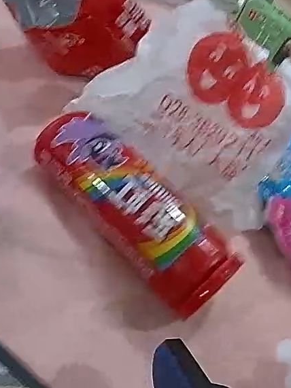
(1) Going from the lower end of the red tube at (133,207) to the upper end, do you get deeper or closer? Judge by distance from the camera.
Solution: deeper
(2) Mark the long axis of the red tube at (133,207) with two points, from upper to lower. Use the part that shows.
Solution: (52,120) and (210,298)
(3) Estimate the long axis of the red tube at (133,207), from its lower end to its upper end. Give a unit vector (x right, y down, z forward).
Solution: x=-0.66, y=-0.71, z=0.25
